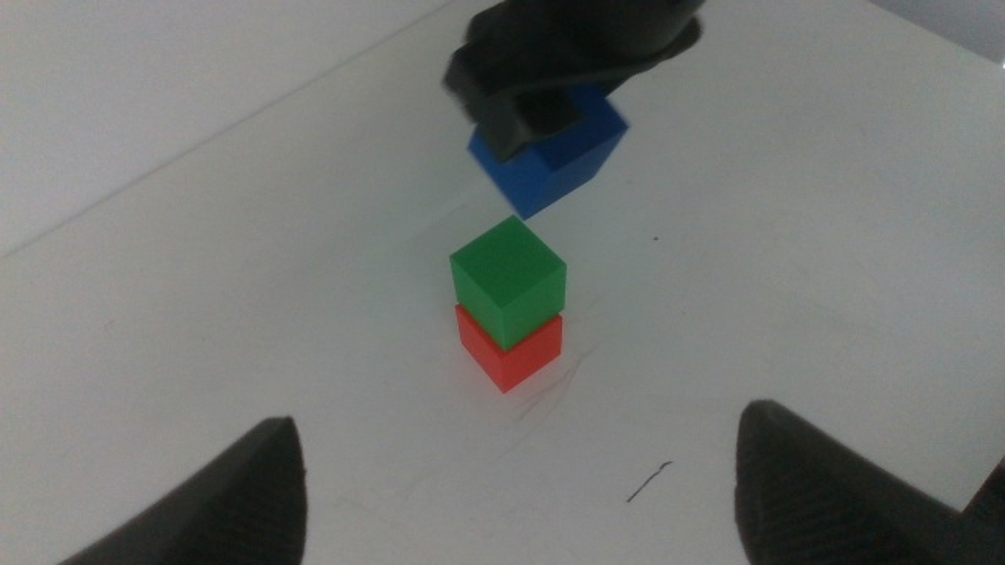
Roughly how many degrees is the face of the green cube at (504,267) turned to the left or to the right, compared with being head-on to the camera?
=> 1° left
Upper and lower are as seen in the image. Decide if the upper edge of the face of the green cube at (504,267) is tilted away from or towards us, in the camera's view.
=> away
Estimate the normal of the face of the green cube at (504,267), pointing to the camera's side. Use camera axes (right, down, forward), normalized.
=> (-0.02, -0.48, -0.88)
